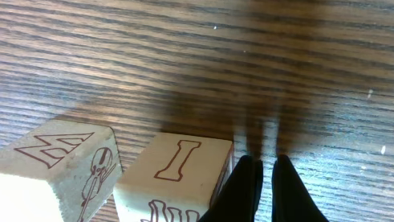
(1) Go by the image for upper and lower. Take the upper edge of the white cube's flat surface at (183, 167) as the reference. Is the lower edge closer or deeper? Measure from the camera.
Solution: Closer.
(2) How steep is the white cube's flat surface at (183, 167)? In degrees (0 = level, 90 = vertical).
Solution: 90 degrees.
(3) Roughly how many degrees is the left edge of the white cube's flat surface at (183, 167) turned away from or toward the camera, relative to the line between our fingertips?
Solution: 1 degree toward the camera.
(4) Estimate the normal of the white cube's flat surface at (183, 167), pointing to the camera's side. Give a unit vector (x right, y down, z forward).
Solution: (-0.07, -0.87, -0.49)
